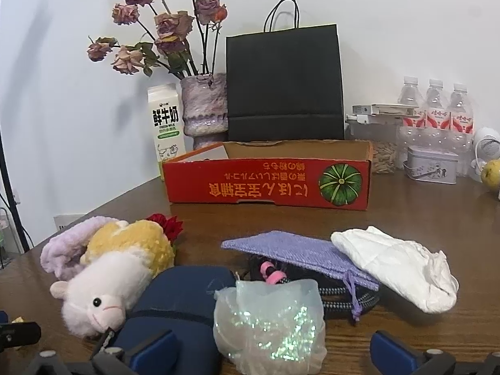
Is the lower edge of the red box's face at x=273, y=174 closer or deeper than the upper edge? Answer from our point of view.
Deeper.
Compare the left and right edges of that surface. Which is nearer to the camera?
The right edge.
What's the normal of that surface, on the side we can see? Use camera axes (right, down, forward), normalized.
(-0.36, 0.32, -0.88)
